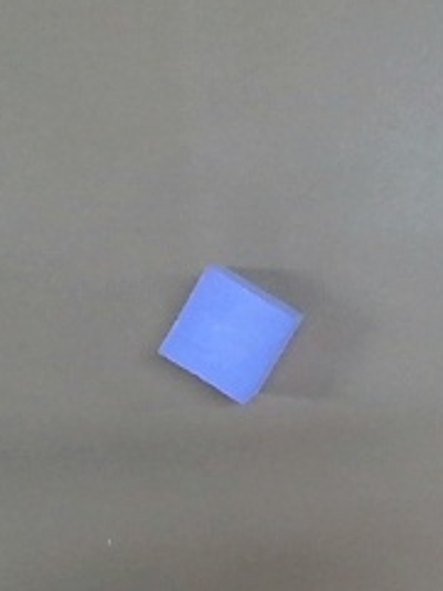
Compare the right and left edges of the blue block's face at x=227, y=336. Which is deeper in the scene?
The left edge

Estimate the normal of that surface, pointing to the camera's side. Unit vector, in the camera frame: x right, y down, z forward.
x=-0.19, y=0.01, z=-0.98

